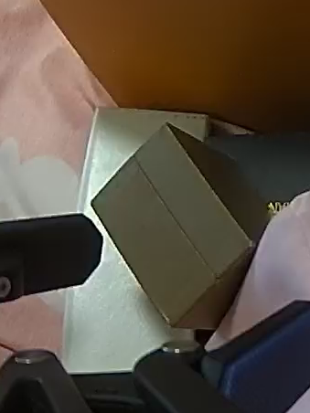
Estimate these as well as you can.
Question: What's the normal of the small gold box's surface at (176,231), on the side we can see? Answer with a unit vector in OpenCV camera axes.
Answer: (-0.56, -0.16, -0.81)

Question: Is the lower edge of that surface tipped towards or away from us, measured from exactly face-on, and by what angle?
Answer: 9° towards us

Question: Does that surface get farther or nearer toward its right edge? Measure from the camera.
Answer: nearer

